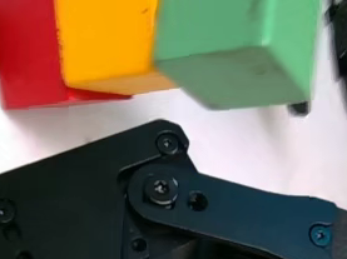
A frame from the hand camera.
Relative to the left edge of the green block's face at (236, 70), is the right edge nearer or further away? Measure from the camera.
nearer
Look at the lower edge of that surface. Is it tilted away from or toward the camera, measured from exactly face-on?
away
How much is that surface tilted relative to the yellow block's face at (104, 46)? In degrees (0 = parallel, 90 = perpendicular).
68°
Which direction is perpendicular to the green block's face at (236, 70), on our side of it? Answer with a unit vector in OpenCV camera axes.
[-0.13, 0.94, -0.31]
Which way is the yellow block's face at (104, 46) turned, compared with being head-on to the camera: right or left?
left
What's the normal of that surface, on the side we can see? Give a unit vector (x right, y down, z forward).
[-0.54, 0.05, -0.84]
